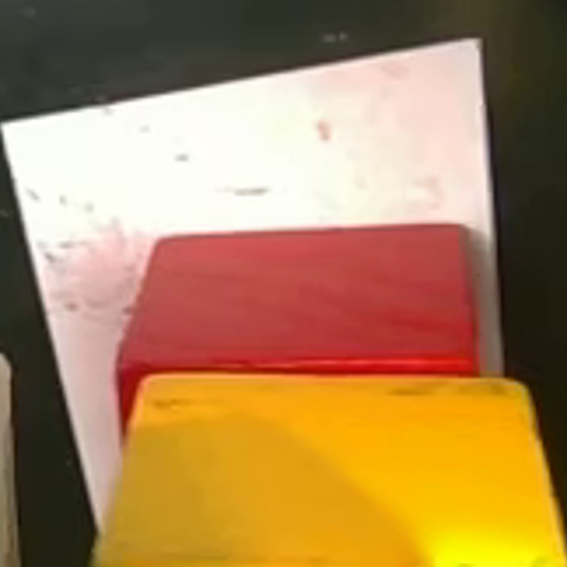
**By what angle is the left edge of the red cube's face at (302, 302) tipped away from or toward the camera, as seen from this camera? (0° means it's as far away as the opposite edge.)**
away by 5°

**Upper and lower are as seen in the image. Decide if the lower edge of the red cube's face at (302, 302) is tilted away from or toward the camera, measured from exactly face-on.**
toward

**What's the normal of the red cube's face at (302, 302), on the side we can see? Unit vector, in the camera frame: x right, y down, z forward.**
(-0.04, -0.93, -0.37)

